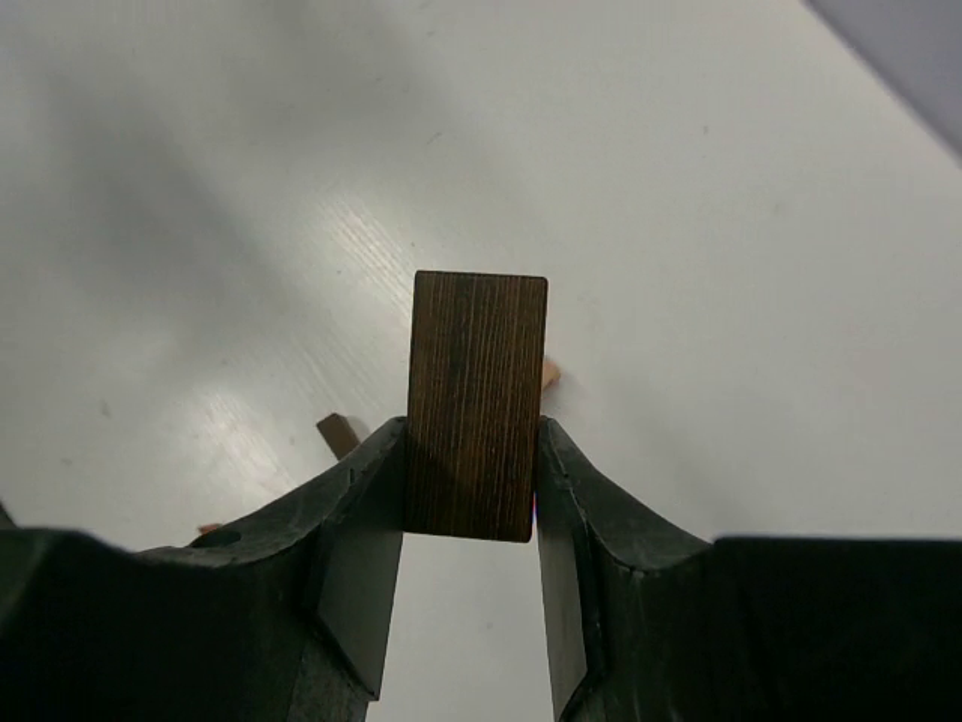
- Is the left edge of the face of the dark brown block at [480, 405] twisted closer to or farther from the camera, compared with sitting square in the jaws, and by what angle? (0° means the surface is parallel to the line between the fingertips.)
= farther from the camera by 5 degrees
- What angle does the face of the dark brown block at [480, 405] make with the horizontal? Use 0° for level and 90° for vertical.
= 13 degrees
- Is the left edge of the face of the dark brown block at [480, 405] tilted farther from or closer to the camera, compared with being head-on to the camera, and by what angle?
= farther from the camera by 7 degrees
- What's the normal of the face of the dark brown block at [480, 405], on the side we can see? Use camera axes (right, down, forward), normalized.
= (-0.12, -0.01, -0.99)
